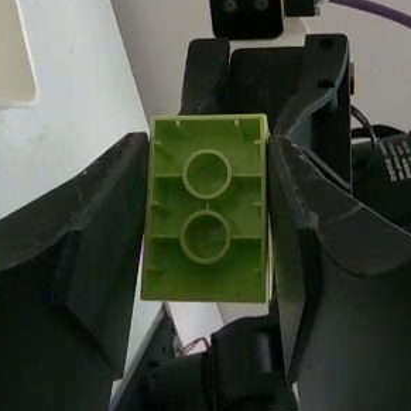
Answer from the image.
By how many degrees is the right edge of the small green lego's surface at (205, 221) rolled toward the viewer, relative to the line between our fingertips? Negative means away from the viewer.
6
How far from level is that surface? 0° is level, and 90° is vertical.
82 degrees
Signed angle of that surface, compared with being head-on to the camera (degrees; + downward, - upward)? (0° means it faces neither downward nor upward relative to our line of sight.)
-12
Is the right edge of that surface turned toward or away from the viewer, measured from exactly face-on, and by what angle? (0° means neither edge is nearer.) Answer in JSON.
{"direction": "toward", "degrees": 10}
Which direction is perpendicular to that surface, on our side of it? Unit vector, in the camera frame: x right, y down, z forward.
x=-0.17, y=-0.23, z=-0.96
